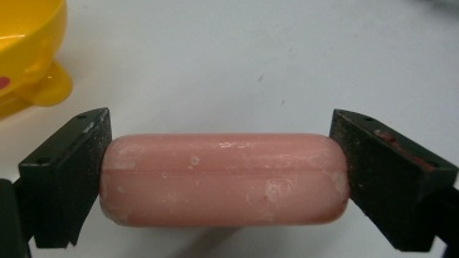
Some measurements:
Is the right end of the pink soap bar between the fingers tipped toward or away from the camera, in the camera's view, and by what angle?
6 degrees away
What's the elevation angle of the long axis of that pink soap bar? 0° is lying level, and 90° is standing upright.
0 degrees
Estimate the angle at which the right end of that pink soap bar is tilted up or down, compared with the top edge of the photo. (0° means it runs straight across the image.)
1 degree up
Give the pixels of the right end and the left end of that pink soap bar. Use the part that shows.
x=348, y=179 and x=100, y=183
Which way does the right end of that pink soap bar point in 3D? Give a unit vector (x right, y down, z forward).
(0.99, -0.02, 0.13)
